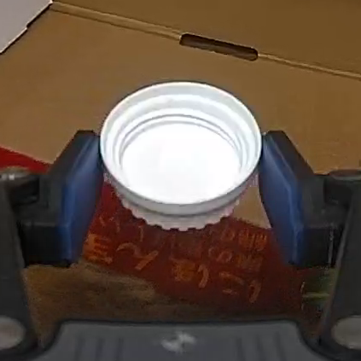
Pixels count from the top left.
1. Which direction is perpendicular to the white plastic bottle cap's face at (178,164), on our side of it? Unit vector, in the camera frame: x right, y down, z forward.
x=0.02, y=-0.58, z=-0.82
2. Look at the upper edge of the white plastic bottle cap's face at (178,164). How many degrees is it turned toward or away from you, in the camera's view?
37° away
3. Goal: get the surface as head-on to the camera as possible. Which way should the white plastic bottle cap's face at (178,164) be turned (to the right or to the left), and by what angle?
turn it 1° left
